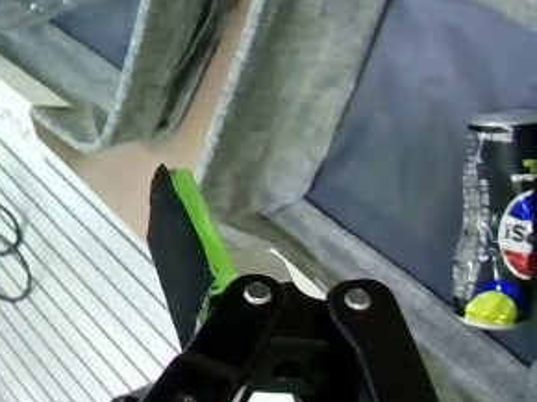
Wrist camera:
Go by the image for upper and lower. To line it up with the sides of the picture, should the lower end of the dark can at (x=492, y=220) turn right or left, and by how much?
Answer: Turn it right by 6 deg.
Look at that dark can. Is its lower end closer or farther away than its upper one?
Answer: Farther away.
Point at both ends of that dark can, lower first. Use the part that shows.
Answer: (x=477, y=327) and (x=498, y=112)
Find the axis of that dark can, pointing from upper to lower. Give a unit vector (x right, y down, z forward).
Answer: (-0.01, 0.97, 0.23)
